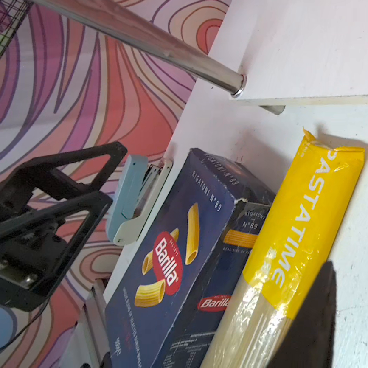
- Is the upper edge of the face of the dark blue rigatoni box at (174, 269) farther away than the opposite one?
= yes
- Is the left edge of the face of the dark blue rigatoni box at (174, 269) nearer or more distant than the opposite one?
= more distant
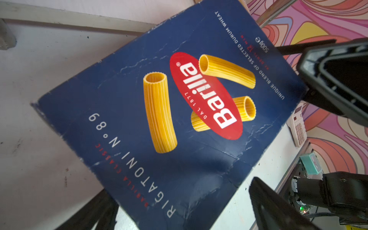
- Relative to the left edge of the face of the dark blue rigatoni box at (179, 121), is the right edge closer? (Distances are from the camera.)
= no
